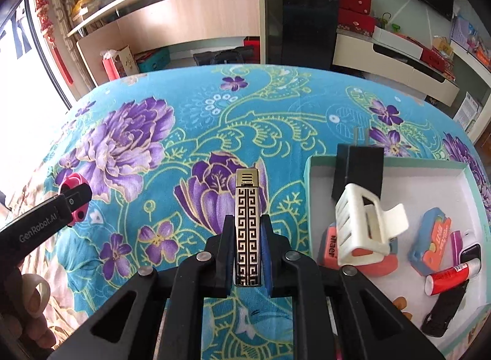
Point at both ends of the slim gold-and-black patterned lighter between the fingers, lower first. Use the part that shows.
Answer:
<248, 287> and <247, 168>
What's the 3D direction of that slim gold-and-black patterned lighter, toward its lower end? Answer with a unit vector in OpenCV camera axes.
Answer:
[0.01, 0.90, -0.44]
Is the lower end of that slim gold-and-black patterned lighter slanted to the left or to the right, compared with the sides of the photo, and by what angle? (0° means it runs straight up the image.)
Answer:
right by 1°
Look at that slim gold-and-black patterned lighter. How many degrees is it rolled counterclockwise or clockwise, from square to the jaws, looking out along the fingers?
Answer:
CCW by 1°
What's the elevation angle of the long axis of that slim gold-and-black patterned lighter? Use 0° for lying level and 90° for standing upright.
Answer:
5°
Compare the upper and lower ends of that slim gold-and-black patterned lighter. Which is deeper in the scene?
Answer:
upper
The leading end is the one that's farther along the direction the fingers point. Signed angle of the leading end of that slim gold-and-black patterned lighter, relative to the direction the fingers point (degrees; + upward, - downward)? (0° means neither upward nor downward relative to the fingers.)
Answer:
47
